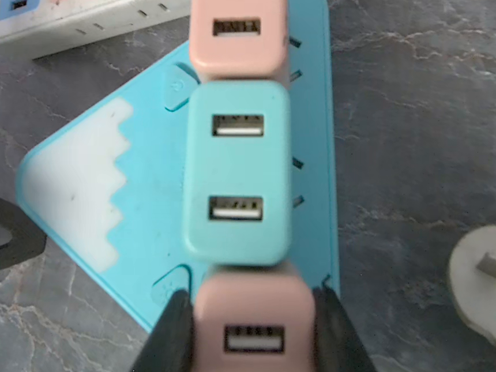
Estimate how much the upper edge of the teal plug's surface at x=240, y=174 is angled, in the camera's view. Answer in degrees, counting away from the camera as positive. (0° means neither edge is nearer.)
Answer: 7
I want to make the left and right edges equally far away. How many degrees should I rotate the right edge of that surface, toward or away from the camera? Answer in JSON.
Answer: {"turn": "away", "degrees": 2}
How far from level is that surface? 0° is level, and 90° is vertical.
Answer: 22°
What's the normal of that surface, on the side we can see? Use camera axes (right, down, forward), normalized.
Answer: x=-0.01, y=-0.09, z=-1.00
